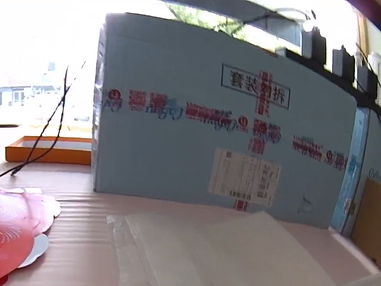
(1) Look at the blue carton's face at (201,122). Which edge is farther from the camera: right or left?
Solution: The right edge
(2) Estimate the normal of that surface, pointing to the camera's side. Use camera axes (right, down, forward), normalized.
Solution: [0.31, 0.12, -0.94]
